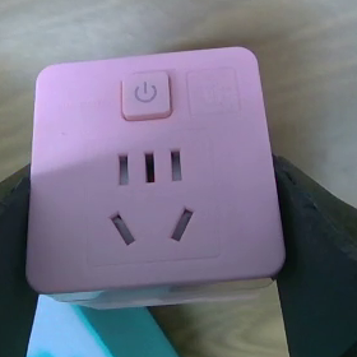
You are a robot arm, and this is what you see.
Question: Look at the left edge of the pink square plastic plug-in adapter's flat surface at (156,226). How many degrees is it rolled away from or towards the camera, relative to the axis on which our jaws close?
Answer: Away from the camera by 2 deg

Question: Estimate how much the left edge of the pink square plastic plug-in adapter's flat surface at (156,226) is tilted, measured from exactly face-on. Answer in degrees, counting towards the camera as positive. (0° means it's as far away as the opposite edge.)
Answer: -5

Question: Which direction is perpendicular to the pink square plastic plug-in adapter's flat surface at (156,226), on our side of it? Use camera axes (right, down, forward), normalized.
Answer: x=-0.04, y=-0.18, z=-0.98

